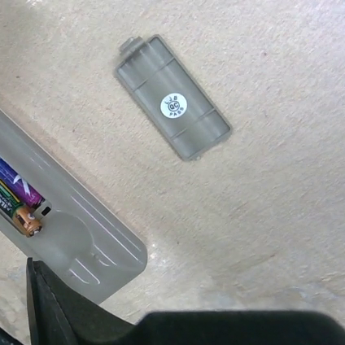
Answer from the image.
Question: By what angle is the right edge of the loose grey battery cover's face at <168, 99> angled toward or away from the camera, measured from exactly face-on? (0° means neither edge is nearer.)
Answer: 6 degrees away

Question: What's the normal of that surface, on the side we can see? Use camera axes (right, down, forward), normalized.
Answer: [0.11, 0.24, -0.97]

